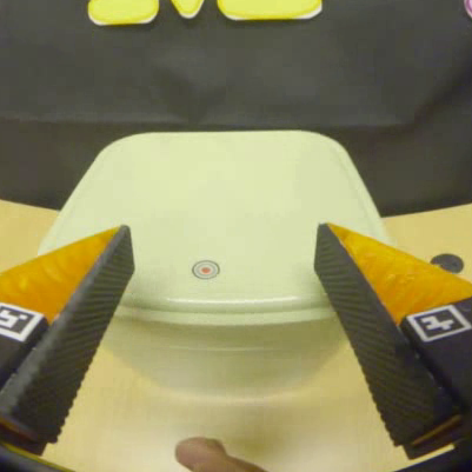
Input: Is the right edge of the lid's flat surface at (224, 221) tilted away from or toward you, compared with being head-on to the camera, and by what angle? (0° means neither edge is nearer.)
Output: Toward me by 4 deg
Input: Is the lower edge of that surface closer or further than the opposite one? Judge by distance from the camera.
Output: Closer
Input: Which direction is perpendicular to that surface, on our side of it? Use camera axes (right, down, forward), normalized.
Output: (-0.03, -0.67, -0.74)
